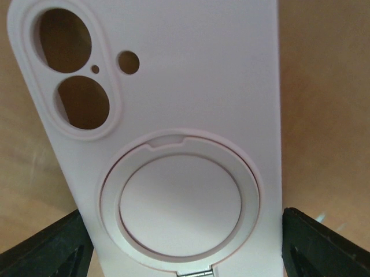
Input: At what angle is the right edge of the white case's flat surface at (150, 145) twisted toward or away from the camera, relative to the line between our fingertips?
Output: 2 degrees away from the camera
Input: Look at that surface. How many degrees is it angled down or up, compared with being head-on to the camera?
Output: 19 degrees down
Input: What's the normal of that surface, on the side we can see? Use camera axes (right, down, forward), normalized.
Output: [0.04, 0.30, -0.95]
